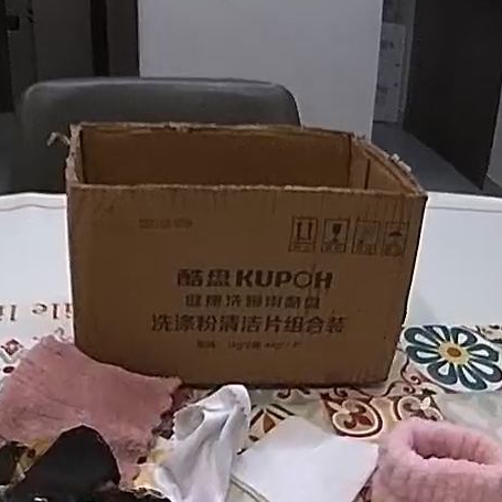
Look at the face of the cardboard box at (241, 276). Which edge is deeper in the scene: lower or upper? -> lower
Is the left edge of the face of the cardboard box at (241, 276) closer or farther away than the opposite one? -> closer
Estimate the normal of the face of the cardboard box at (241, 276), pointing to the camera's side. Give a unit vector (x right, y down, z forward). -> x=0.17, y=0.45, z=-0.88
